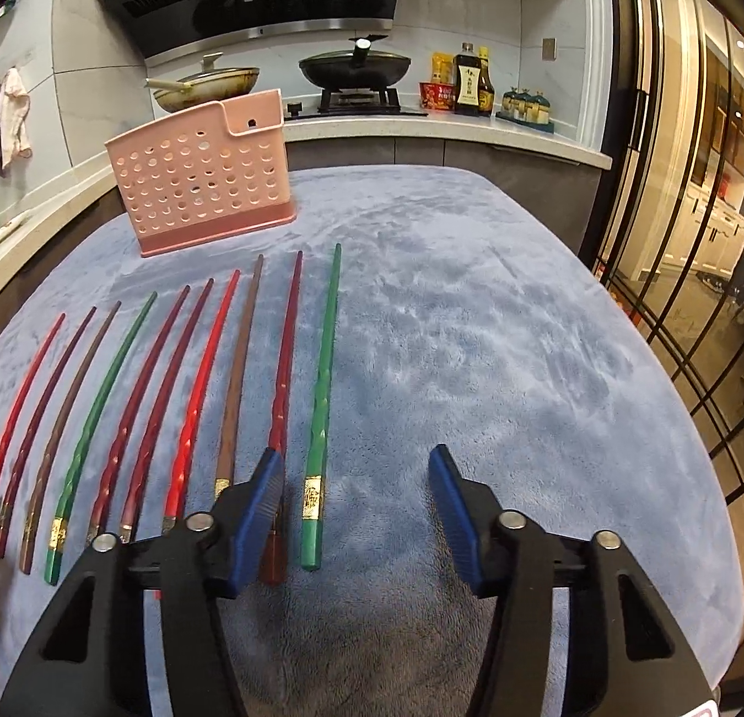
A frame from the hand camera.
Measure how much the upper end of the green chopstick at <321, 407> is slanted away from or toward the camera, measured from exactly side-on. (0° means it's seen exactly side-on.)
away by 47°
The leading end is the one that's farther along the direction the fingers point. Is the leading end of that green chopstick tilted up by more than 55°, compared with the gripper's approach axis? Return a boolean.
false
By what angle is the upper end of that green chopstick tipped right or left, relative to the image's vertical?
right by 5°
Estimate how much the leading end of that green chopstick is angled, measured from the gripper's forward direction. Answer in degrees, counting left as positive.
-1
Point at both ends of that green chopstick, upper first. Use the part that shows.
<338, 243> and <309, 570>
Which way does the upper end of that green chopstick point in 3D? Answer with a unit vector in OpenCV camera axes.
(-0.02, -0.71, 0.70)
